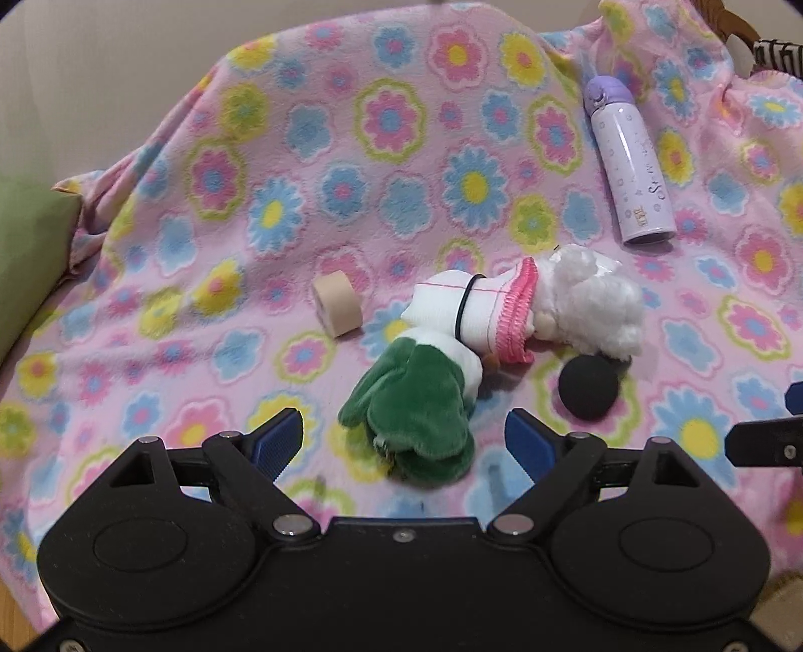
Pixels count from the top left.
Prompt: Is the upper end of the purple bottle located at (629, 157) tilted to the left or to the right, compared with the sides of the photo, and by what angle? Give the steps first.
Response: Ends: upper (598, 75); lower (651, 243)
Result: 17° left

